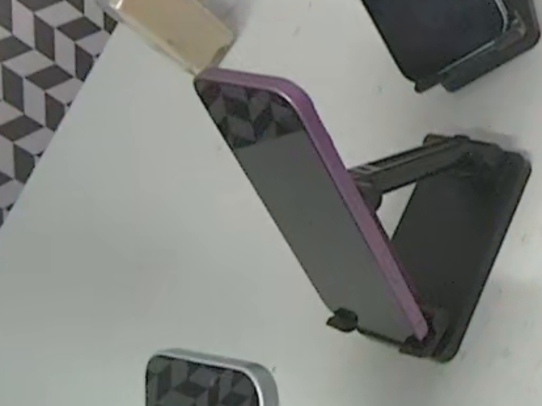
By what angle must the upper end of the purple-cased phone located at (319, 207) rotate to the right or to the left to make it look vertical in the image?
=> turn it right by 32 degrees
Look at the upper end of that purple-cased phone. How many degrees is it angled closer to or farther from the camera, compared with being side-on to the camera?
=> closer by 26 degrees
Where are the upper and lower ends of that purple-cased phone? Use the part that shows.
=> (226, 58) and (408, 350)
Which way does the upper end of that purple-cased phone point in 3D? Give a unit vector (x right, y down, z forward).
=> [-0.51, -0.77, -0.40]
